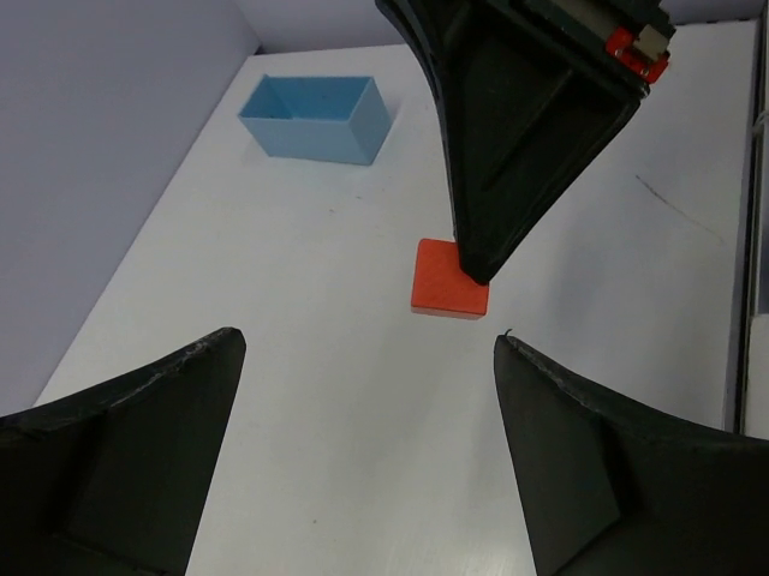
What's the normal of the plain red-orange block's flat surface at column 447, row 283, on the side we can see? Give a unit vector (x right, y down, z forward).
x=-0.06, y=-0.16, z=-0.99
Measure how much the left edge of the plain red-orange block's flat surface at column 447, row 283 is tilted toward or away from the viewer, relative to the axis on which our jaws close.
Away by 3 deg
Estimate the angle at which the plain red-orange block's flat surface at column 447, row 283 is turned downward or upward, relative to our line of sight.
Up by 10 deg
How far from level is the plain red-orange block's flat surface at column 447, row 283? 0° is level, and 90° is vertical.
24 deg
